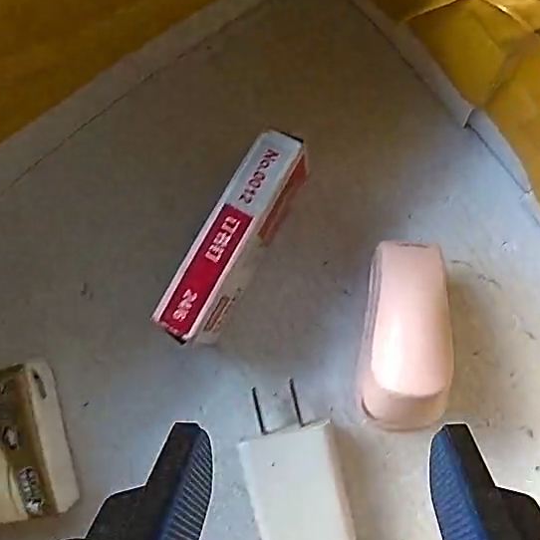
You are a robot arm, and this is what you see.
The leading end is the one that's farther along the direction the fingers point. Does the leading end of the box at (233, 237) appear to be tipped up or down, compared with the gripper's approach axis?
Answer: Up.
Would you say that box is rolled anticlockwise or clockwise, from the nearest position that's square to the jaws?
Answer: Clockwise.
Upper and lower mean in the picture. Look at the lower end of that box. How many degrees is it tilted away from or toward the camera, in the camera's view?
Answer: 5° toward the camera.
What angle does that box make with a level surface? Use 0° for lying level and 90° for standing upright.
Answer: 1°.
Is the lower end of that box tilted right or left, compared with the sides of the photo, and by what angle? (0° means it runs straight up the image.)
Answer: 29° left.
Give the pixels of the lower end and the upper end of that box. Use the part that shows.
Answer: (178, 340) and (291, 135)
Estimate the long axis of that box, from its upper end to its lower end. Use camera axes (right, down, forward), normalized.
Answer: (-0.47, 0.88, -0.07)
